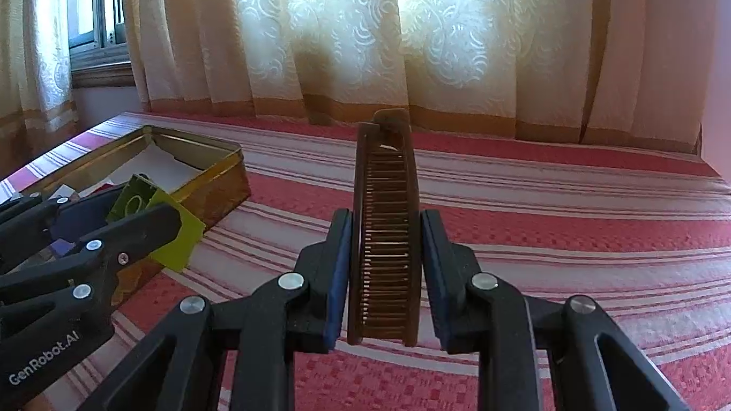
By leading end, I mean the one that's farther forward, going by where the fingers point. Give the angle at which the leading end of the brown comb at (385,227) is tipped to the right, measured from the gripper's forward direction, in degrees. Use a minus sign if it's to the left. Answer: 1
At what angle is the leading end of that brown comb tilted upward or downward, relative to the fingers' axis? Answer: up by 37 deg
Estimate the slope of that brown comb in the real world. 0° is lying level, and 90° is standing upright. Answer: 29 deg
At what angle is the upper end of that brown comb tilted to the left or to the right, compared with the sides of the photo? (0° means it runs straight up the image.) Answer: right by 1 deg
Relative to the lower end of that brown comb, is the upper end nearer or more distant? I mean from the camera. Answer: more distant
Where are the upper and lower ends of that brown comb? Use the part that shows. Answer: (386,108) and (383,345)
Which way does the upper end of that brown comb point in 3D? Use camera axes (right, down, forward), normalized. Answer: (0.04, -0.90, 0.43)
